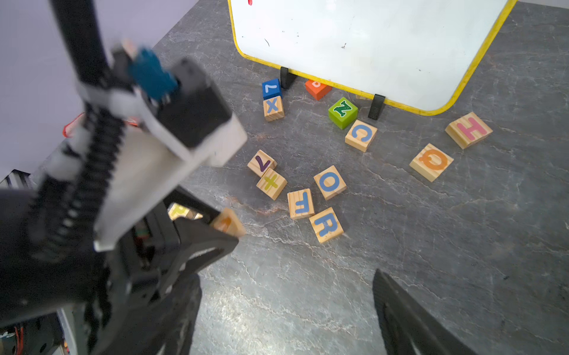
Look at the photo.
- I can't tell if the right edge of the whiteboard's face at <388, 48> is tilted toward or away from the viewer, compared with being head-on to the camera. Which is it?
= toward the viewer
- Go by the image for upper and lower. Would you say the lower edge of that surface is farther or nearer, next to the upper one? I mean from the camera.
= farther
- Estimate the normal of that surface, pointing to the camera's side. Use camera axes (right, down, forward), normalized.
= x=-0.59, y=0.56, z=-0.58
